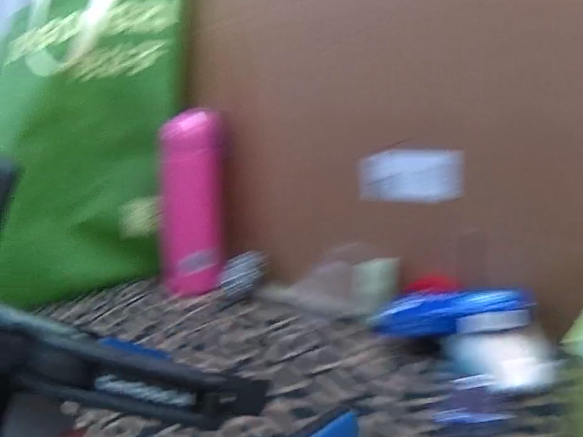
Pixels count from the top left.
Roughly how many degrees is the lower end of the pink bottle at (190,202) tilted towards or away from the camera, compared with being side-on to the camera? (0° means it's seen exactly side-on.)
away from the camera by 7°

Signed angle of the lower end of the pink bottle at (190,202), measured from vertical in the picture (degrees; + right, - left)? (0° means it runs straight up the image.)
-2

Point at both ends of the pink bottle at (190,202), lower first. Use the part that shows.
(192,295) and (197,109)

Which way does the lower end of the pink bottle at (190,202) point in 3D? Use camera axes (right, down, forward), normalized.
(-0.04, 0.99, 0.15)

